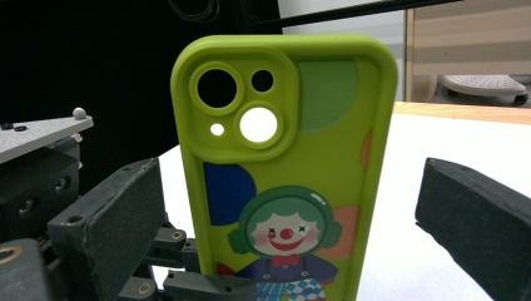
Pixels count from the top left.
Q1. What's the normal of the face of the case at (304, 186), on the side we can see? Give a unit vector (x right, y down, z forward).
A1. x=0.04, y=0.42, z=-0.91

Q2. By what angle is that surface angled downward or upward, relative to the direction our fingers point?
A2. 7 degrees down

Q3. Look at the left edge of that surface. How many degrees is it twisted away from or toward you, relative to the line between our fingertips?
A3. 2 degrees toward

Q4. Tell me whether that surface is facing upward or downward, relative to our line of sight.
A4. Down

